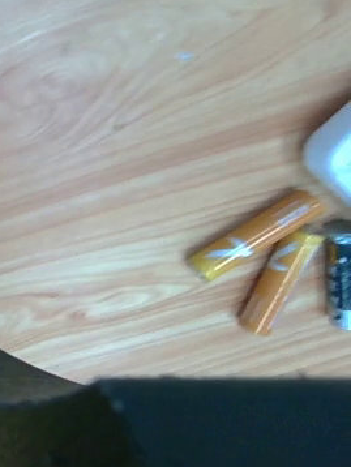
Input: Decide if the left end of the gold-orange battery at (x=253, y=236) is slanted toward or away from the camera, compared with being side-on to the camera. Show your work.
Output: Ends: left (x=195, y=270); right (x=317, y=199)
Axis, right to left (right, down, forward): x=-0.80, y=0.58, z=-0.14
Result: toward the camera
